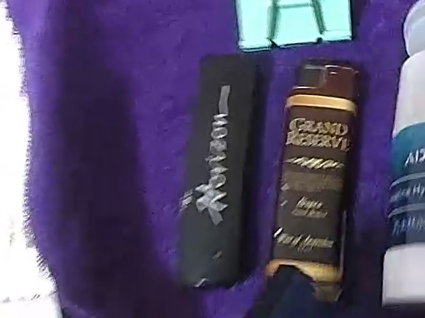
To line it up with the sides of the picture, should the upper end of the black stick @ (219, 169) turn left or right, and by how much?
turn it left by 7°
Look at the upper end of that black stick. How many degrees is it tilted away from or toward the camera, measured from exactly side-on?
away by 21°
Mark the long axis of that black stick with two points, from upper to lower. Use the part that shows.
(238, 50) and (208, 288)
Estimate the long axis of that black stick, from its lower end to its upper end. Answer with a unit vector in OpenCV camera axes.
x=0.14, y=-0.92, z=0.36
